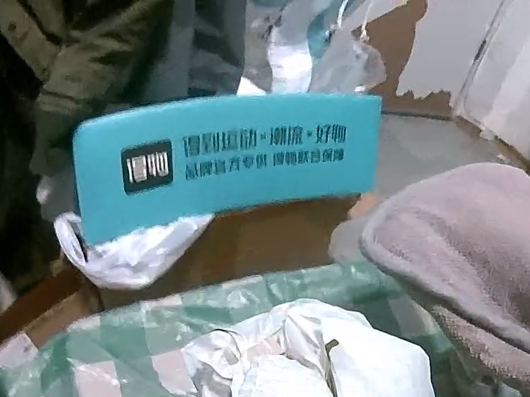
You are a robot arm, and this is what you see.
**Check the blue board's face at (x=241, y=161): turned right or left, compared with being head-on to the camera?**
right

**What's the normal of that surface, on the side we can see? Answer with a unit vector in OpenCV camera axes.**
(0.36, 0.22, -0.91)

